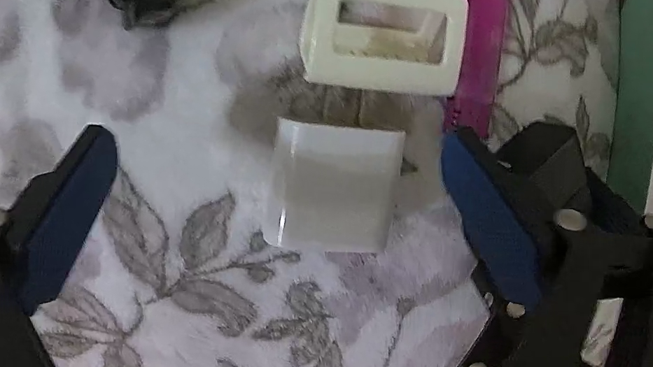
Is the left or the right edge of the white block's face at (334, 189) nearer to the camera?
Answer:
left
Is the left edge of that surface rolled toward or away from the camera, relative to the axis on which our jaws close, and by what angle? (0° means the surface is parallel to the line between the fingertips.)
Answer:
2° toward
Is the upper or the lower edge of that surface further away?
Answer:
lower
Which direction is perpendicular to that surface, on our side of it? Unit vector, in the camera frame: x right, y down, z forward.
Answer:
[0.16, 0.27, -0.95]
